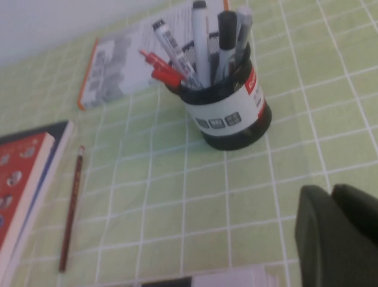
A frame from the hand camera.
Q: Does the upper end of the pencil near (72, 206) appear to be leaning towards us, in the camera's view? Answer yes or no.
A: No
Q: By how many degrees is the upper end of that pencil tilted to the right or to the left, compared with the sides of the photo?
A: Right by 9 deg
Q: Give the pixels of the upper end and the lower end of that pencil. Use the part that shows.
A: (82, 145) and (61, 271)
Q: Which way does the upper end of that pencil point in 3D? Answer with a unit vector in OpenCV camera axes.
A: [-0.08, -0.73, 0.68]
